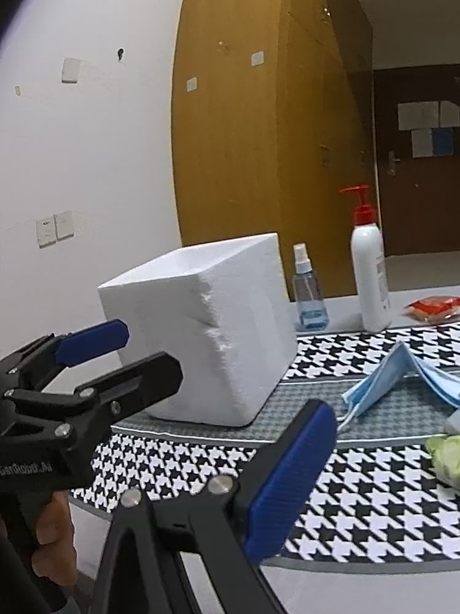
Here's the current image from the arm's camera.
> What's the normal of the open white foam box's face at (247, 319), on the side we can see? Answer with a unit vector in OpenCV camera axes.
(0.81, -0.05, -0.58)
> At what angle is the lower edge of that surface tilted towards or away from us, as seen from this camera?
Towards us by 5°.
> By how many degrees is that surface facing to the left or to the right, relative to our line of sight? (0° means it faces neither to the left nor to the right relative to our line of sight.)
To the right by 57°.
